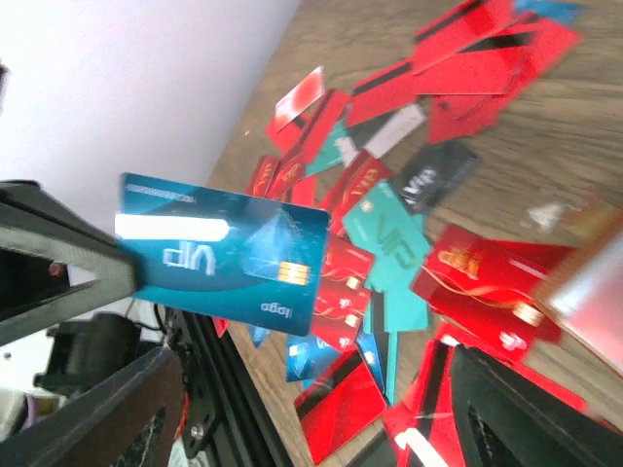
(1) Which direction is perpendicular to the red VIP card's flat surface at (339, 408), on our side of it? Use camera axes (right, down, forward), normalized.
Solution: [-0.75, -0.28, -0.60]
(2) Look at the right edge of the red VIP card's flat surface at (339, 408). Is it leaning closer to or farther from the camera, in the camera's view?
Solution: closer to the camera
